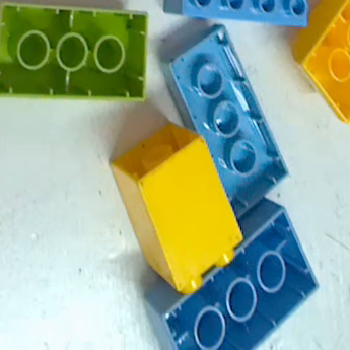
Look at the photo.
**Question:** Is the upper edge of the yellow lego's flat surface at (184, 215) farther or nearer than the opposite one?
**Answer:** nearer

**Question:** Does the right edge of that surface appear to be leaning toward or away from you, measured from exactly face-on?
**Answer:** away from me

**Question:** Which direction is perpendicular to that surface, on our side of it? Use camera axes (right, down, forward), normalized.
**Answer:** [0.42, 0.20, -0.89]

